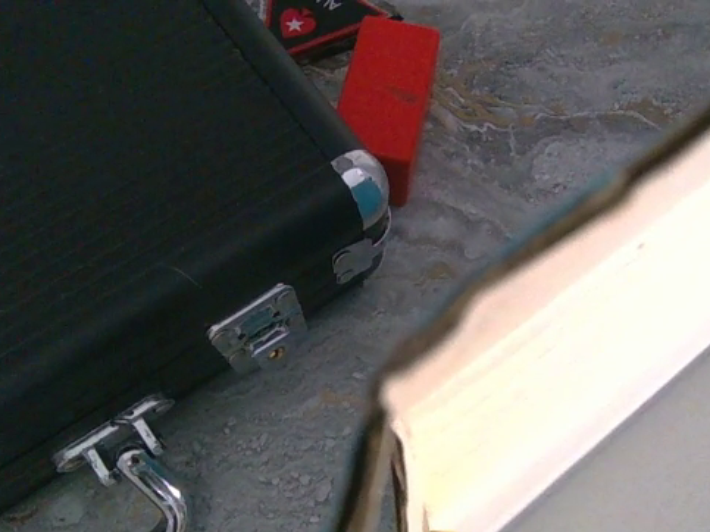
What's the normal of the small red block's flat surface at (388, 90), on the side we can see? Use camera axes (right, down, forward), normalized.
x=0.00, y=-0.42, z=-0.91
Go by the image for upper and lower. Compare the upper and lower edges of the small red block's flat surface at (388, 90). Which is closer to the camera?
The lower edge
